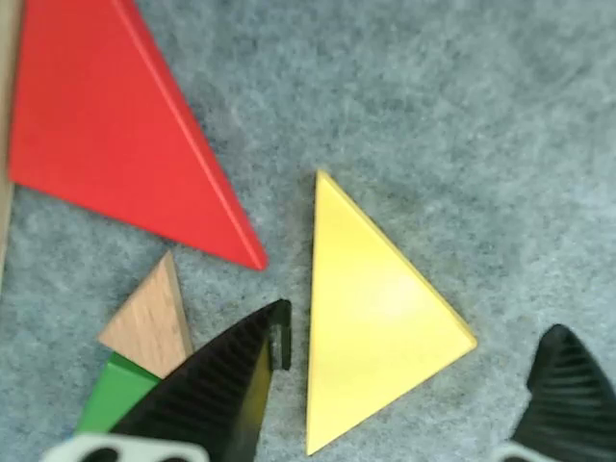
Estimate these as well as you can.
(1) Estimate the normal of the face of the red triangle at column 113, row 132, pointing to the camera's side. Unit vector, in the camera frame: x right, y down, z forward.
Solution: x=-0.04, y=0.38, z=-0.92
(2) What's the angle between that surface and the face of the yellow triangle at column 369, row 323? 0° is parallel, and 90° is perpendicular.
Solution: 3 degrees
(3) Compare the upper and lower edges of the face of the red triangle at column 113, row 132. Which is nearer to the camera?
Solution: upper
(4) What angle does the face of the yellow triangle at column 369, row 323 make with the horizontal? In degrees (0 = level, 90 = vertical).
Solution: 4 degrees
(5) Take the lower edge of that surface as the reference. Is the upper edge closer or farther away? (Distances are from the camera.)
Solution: closer
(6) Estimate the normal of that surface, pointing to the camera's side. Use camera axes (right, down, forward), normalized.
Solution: x=-0.09, y=0.35, z=-0.93
